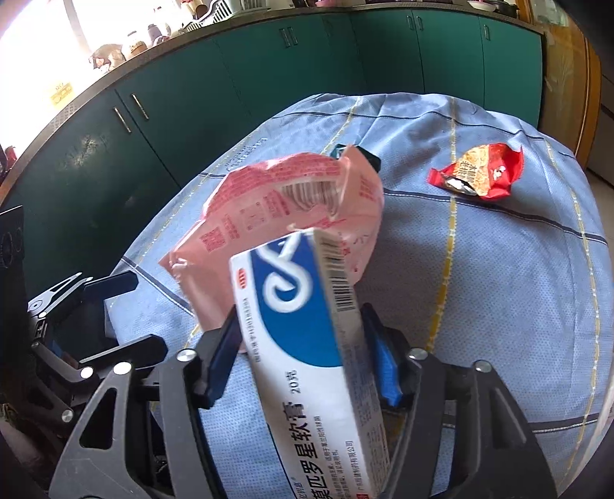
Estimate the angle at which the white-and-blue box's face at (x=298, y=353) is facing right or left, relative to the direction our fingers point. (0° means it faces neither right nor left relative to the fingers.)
21 deg left.
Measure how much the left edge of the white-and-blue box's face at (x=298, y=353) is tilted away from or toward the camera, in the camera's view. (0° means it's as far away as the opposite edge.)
19 deg away.
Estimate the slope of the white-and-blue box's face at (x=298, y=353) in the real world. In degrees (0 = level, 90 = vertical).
20 deg.
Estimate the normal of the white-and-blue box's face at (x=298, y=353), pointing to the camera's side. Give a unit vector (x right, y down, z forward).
[-0.29, -0.28, -0.91]
